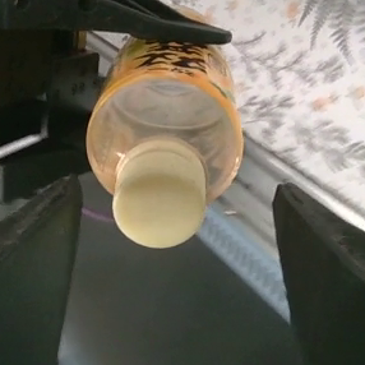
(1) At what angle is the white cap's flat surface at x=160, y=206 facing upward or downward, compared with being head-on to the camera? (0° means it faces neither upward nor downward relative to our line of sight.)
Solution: Down by 23°
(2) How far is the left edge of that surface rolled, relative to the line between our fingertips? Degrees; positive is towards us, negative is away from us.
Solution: 0
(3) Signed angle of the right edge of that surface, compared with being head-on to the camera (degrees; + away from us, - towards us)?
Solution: -2
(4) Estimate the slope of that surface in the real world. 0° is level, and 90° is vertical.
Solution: 50°
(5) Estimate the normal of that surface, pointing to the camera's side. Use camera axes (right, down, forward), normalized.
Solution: [0.00, 0.35, -0.94]
